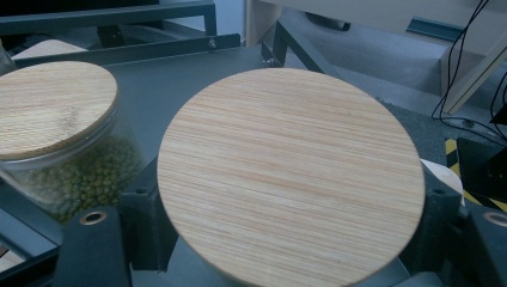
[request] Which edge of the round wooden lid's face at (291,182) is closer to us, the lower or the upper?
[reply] the lower edge
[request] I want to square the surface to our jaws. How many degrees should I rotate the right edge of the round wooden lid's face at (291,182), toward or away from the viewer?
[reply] turn it 1 deg away from the viewer
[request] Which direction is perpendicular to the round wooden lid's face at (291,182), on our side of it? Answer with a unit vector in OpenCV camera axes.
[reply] [0.00, -0.54, -0.84]
